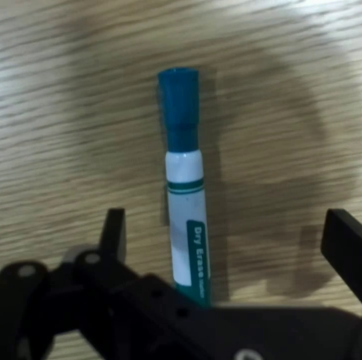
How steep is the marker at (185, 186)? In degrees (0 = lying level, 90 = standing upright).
2°

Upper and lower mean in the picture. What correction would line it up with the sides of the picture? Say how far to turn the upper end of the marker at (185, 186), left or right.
turn it 4° right

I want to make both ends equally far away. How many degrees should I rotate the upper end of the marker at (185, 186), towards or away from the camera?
turn it 19° away from the camera

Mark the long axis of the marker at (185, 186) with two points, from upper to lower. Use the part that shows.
(177, 67) and (194, 306)

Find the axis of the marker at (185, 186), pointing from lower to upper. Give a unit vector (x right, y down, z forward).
x=-0.07, y=-0.96, z=-0.27

